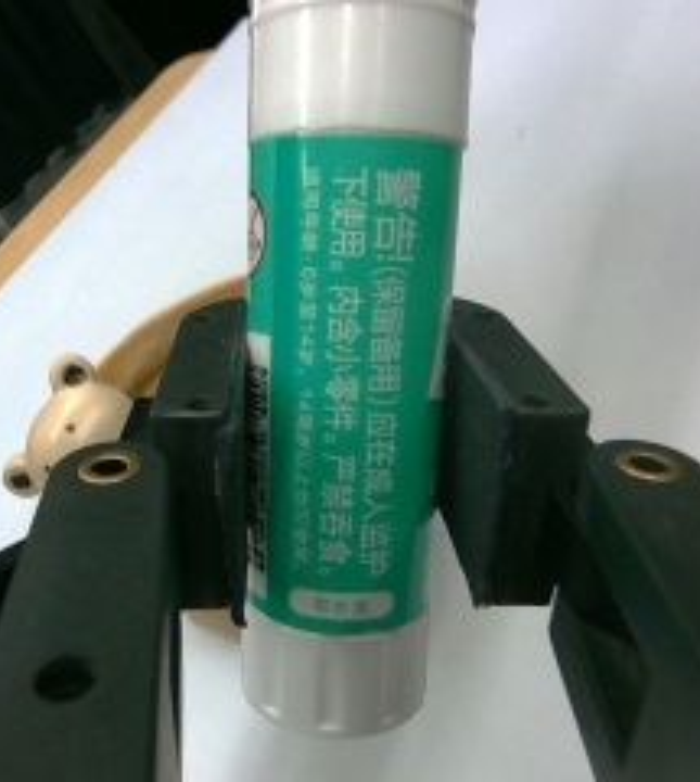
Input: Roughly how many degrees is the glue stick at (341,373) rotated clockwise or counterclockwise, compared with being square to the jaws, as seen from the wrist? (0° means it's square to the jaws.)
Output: CW by 1 deg
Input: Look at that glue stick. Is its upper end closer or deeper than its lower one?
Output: closer
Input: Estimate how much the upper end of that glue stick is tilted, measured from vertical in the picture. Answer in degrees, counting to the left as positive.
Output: -2
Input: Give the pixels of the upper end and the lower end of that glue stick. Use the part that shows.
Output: (352,1) and (330,734)
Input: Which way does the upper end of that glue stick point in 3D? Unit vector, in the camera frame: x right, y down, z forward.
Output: (0.03, -0.98, -0.20)
